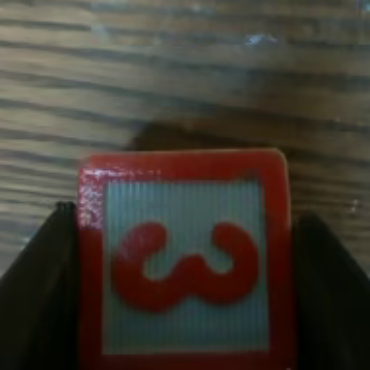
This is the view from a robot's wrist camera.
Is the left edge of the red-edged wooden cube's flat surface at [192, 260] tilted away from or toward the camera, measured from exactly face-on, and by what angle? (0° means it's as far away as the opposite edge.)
2° away.
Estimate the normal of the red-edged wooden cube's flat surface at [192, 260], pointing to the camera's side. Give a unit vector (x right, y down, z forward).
x=-0.04, y=-0.03, z=-1.00
